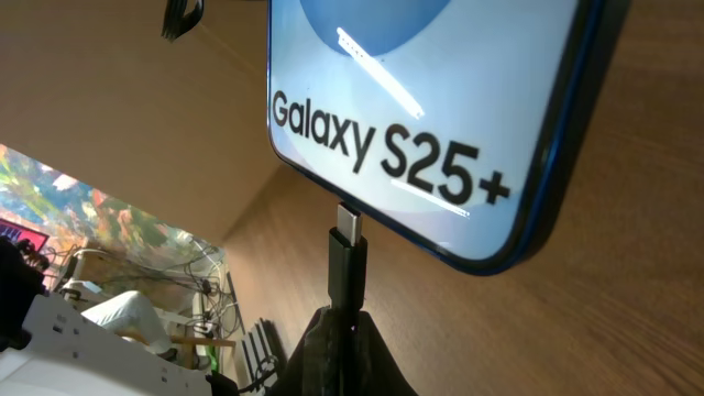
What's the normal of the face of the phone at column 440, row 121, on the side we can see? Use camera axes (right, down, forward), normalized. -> x=-0.77, y=0.10, z=-0.63
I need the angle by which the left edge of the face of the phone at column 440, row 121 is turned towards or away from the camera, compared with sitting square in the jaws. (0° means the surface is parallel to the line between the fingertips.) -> 51 deg away from the camera
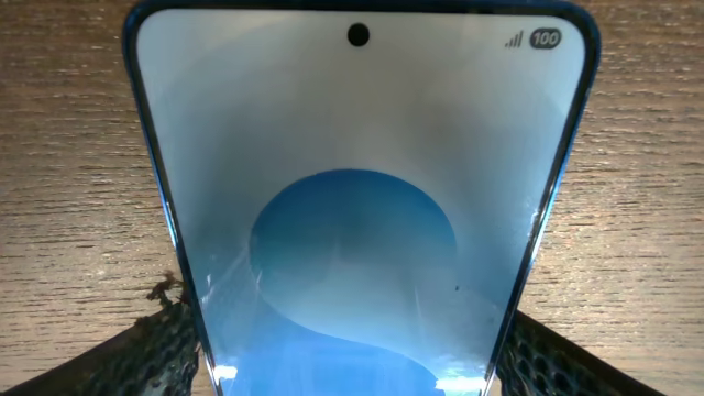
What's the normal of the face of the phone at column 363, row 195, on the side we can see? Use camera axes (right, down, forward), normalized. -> x=-0.01, y=0.47, z=-0.88
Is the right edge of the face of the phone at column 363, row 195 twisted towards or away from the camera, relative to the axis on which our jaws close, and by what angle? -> 0 deg
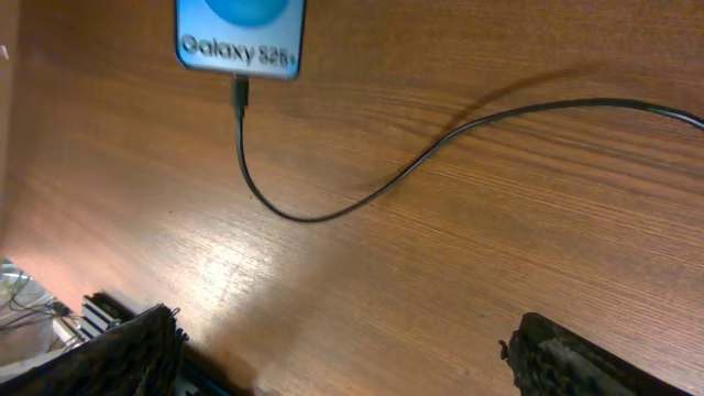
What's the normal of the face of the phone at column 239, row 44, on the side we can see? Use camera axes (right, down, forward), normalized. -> x=0.44, y=0.32, z=-0.84
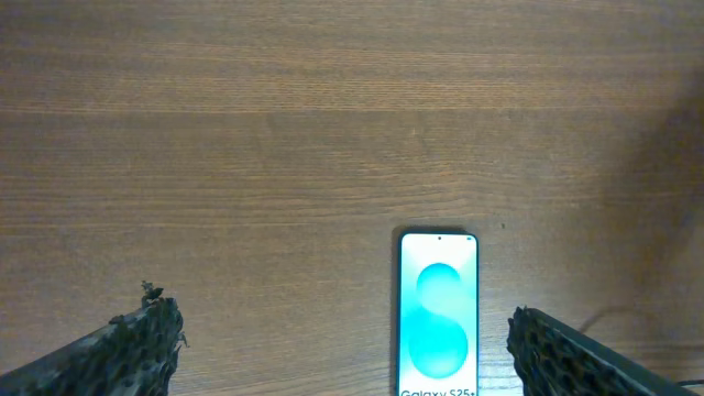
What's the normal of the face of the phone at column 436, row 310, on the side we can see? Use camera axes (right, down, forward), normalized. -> x=0.11, y=-0.10, z=-0.99
